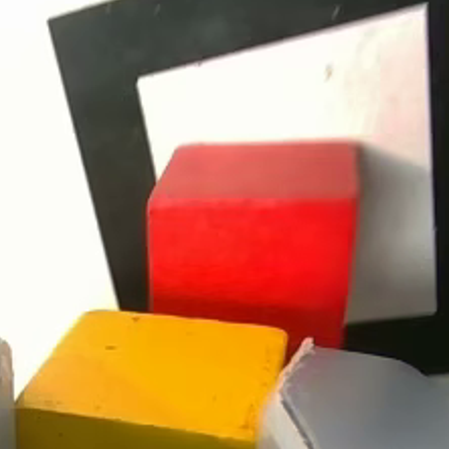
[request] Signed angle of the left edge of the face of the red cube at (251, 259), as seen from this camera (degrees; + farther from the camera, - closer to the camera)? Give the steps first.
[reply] Normal (right, down, forward): x=-0.13, y=0.23, z=-0.96
Result: 6
